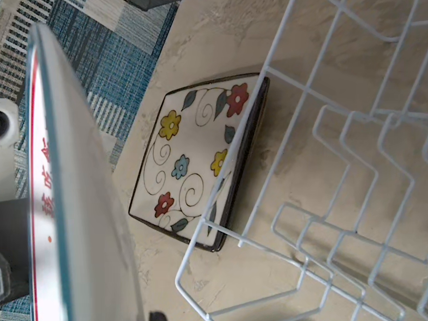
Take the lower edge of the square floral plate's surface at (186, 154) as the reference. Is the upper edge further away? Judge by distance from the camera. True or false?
true
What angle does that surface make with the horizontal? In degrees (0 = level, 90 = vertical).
1°
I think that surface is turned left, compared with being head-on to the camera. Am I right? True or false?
true
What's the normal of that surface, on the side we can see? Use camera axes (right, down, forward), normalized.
(-0.68, -0.31, -0.67)
